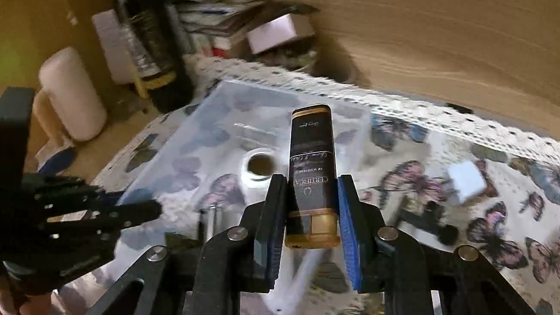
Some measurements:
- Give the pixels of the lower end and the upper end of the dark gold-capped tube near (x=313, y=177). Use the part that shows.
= (x=312, y=249) and (x=313, y=104)
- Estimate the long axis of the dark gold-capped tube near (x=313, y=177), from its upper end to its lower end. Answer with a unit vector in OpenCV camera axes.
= (-0.08, 0.82, -0.56)
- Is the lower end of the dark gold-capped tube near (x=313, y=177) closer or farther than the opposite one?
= Closer.
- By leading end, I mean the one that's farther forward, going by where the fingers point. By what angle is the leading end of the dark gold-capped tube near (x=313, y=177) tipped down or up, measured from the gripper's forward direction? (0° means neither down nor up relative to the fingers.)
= 32° up.
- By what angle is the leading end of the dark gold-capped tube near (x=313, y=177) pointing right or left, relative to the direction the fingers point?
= 1° right.
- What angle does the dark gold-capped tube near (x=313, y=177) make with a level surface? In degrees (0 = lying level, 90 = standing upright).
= 4°.
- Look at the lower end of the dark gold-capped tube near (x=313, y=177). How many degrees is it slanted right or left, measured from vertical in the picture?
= 1° left.
